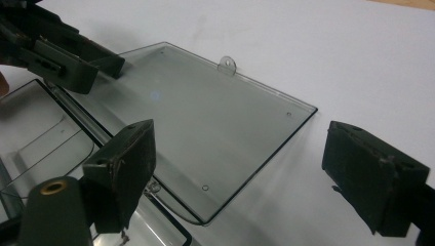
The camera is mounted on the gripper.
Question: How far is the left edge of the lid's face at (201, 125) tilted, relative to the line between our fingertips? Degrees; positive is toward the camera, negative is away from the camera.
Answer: -8

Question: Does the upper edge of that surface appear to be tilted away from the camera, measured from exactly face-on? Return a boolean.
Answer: true

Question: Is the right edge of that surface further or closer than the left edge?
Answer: closer

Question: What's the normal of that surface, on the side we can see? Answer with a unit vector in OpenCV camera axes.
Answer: x=-0.14, y=-0.61, z=-0.78

